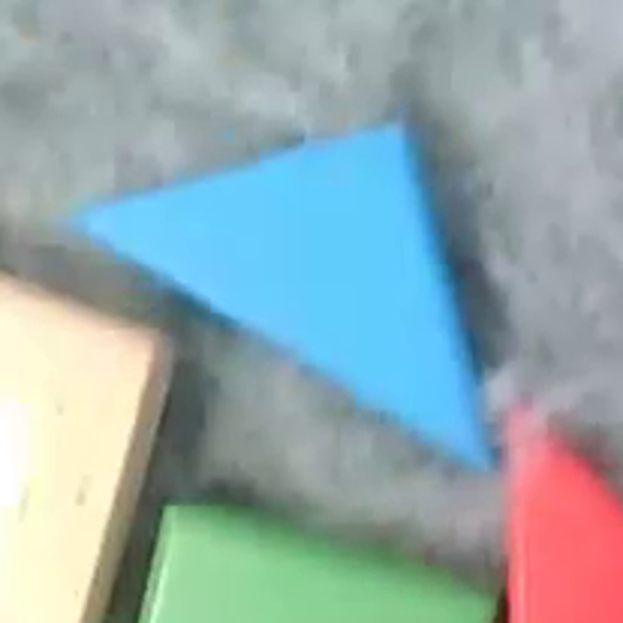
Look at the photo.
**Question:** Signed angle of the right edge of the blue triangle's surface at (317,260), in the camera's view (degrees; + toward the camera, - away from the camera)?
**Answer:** 10

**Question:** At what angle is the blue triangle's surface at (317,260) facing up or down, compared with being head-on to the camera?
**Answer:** Down by 1 degree.

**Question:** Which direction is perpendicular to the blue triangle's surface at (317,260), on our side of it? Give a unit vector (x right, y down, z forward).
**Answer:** [-0.17, 0.04, -0.98]

